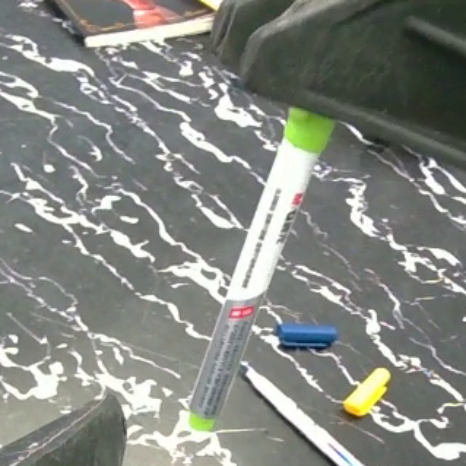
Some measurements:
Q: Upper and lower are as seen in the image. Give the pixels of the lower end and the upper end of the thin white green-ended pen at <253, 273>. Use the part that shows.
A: <197, 430> and <311, 112>
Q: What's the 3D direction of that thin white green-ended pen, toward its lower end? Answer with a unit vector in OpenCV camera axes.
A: [-0.28, 0.83, 0.48]
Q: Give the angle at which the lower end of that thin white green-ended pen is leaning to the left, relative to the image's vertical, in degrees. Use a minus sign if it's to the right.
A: 20
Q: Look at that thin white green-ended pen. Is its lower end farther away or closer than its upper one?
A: Farther away.
